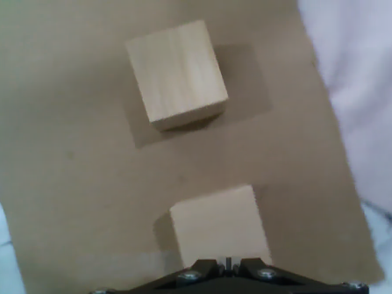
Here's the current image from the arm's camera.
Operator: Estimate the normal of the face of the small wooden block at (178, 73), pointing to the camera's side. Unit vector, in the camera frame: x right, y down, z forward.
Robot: [-0.04, -0.08, -1.00]
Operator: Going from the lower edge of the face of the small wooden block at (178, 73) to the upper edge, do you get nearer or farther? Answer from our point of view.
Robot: farther
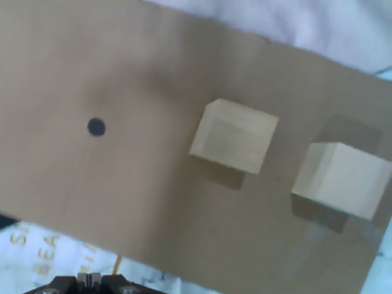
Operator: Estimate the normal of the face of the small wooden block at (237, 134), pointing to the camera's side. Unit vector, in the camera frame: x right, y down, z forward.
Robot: [0.17, 0.02, -0.98]
